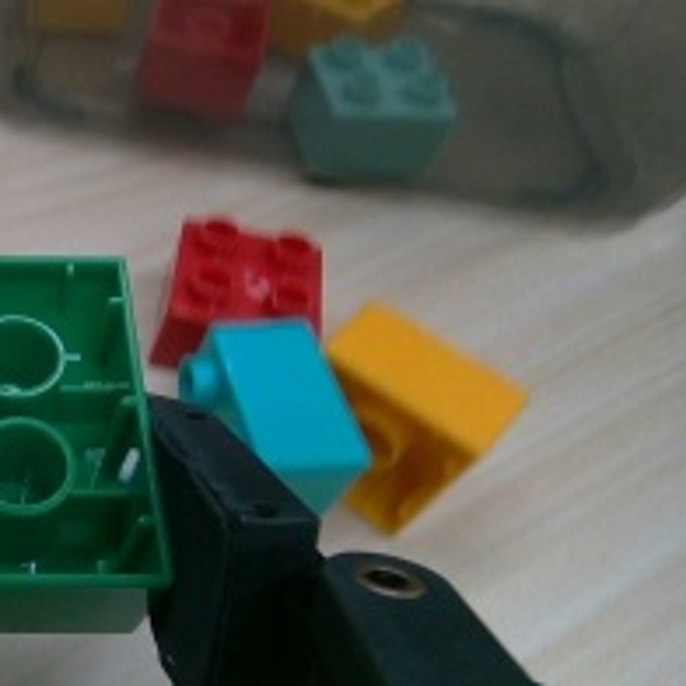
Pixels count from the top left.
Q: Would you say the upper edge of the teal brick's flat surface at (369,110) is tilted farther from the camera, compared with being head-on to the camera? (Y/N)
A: N
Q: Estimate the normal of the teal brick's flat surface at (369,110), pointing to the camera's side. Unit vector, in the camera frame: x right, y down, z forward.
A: [-0.02, 0.80, -0.59]
